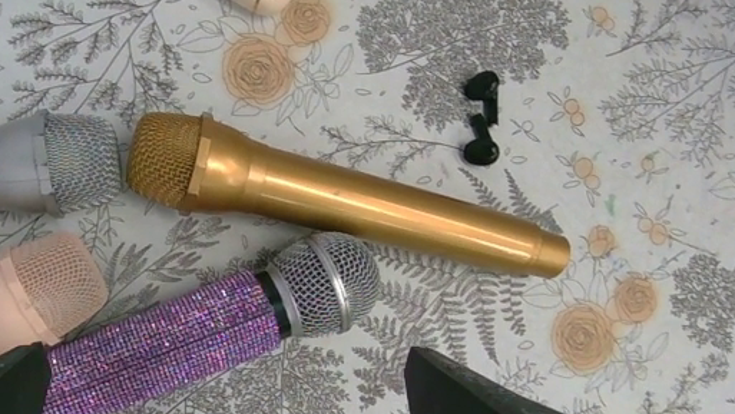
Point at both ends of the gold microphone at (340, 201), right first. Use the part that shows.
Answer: (569, 260) and (130, 149)
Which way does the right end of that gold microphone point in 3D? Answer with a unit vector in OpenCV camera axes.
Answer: x=0.89, y=0.24, z=0.40
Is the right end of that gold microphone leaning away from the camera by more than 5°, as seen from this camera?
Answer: yes
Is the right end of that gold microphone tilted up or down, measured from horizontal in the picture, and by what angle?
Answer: down by 14°
